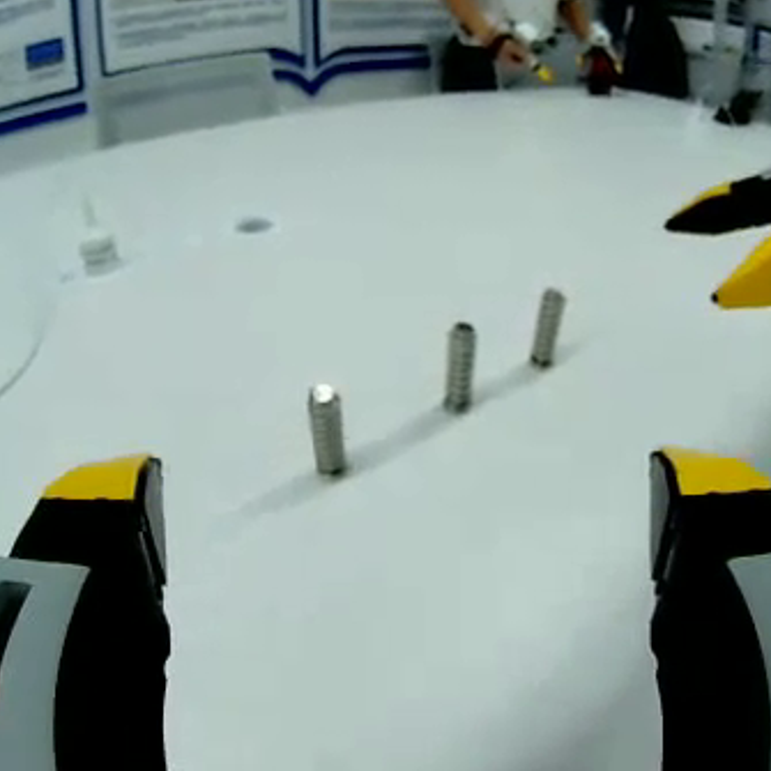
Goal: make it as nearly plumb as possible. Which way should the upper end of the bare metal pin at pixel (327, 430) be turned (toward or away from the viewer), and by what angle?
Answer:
Turn it 1 degree away from the viewer
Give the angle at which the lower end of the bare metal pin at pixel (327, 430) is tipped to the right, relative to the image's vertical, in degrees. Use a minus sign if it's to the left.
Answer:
7
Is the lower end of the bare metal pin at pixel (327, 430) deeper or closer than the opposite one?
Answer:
Deeper
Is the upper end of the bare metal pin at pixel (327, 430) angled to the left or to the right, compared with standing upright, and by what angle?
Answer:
1 degree to the right
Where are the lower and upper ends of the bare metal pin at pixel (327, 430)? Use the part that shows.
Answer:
(333, 475) and (322, 384)
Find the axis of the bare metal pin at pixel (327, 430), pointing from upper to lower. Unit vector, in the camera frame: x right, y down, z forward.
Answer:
x=0.00, y=0.73, z=0.68
